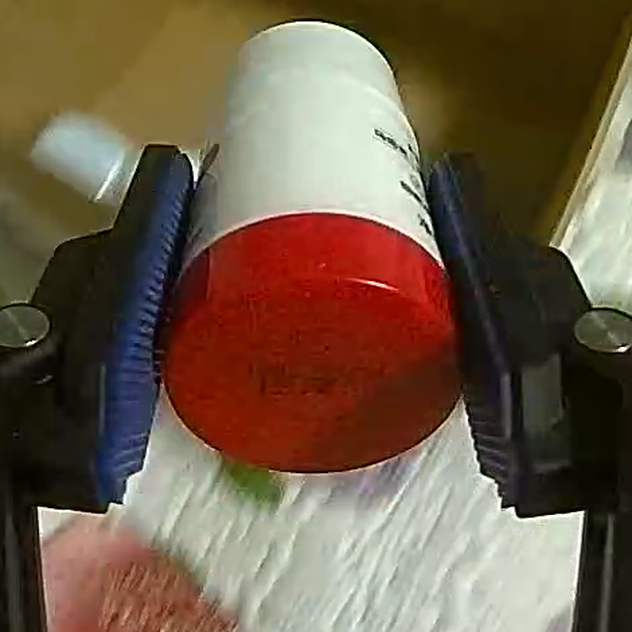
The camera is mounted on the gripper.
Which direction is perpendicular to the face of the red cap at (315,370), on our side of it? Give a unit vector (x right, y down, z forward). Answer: (0.01, 0.72, -0.70)
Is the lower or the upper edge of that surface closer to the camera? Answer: Upper.
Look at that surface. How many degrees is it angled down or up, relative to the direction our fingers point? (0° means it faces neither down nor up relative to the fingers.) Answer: Down by 6°.
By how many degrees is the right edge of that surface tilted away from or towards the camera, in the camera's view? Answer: Away by 1°.
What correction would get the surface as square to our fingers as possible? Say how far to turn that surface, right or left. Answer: 0°.
